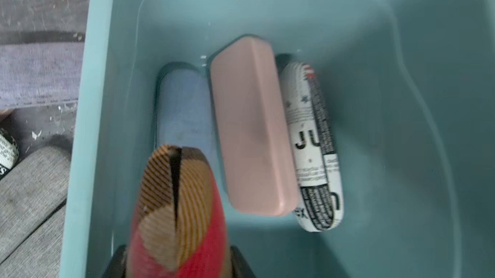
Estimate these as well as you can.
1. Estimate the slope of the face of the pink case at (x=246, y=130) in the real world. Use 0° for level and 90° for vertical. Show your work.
Normal (right, down, forward): x=-0.57, y=0.08, z=-0.82
Up: x=0.26, y=-0.10, z=-0.96
Result: 51 degrees
